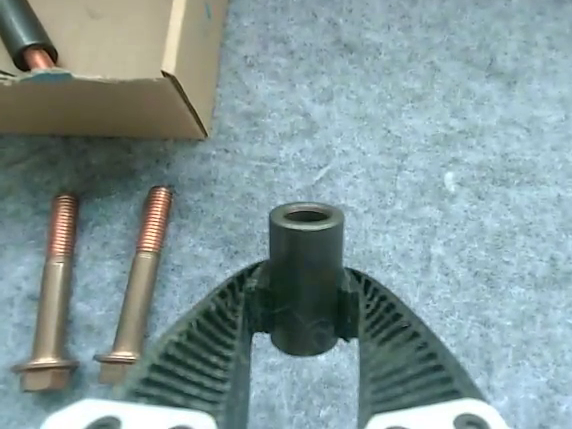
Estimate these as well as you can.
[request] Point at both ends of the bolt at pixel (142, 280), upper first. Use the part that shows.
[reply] (162, 186) and (119, 384)
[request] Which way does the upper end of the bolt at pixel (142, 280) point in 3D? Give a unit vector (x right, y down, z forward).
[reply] x=0.09, y=-0.94, z=0.32
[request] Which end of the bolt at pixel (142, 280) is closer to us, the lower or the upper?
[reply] the lower end
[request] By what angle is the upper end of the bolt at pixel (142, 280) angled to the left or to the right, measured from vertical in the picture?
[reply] 12 degrees to the right
